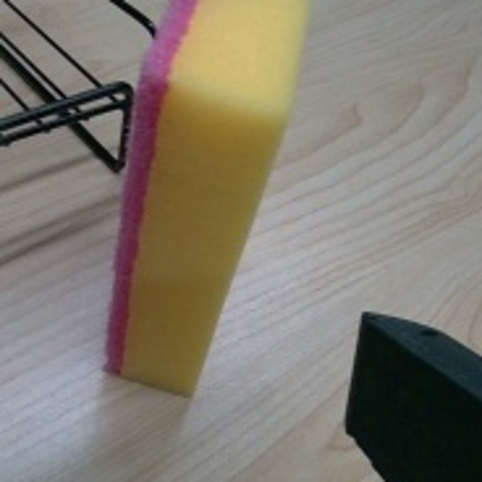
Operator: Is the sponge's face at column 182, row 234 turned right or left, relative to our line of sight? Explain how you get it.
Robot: Normal (right, down, forward): x=-0.14, y=0.69, z=-0.71
Result: left
